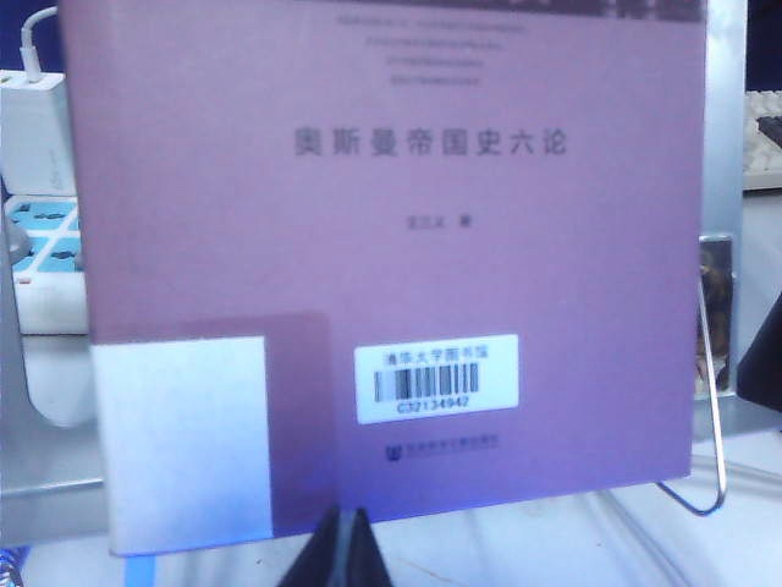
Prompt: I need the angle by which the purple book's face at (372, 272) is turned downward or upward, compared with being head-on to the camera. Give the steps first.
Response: Normal (right, down, forward): (0.23, 0.12, -0.97)
Result: Down by 5°.

